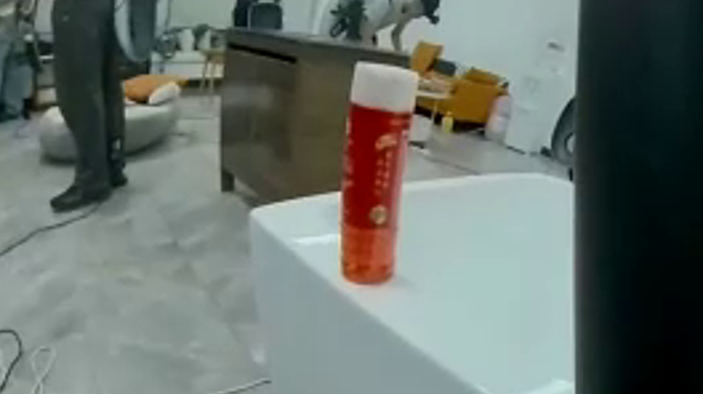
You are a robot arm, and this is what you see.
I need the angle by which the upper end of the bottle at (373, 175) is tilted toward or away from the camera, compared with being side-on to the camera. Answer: toward the camera by 18°
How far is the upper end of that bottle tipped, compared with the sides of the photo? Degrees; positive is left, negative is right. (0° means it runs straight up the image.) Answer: -6
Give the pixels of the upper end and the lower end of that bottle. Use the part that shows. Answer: (389, 65) and (366, 283)
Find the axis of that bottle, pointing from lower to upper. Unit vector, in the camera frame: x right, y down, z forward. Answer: (0.06, -0.94, -0.34)
